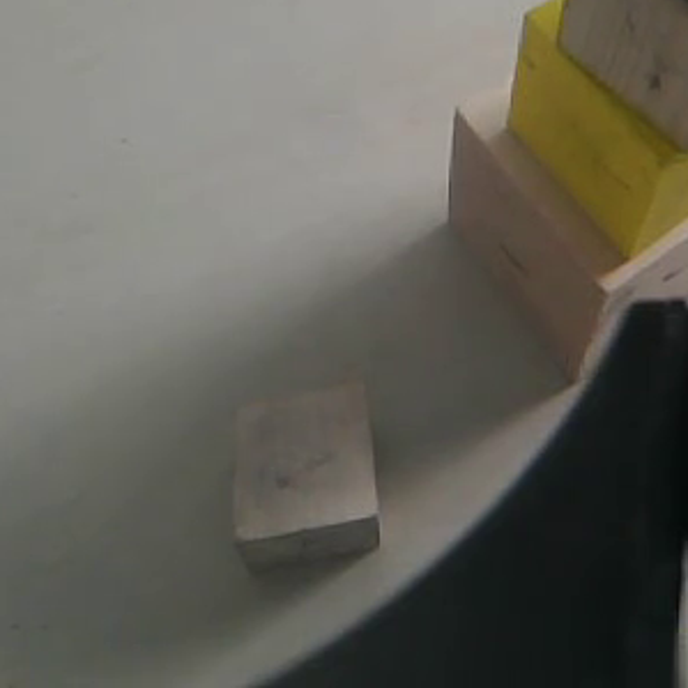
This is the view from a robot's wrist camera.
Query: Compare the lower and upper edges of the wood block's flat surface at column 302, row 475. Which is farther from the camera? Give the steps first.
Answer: Normal (right, down, forward): (-0.07, -0.36, -0.93)
Result: the upper edge
